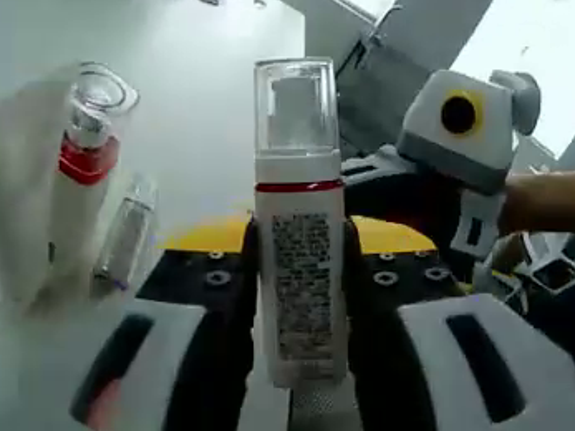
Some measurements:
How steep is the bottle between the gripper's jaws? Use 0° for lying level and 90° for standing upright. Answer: 44°.
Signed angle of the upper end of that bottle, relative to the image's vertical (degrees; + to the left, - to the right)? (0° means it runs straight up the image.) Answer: 1
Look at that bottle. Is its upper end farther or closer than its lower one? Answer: Closer.
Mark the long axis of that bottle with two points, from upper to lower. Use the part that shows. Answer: (297, 60) and (303, 386)
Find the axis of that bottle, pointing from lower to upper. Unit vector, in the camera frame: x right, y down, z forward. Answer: (-0.02, -0.99, -0.16)
